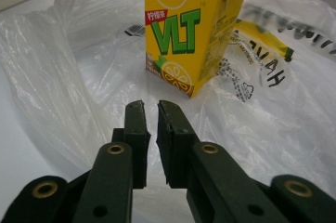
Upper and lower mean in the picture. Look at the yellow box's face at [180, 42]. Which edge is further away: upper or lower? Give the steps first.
Normal (right, down, forward): [-0.64, 0.58, -0.51]
Result: lower

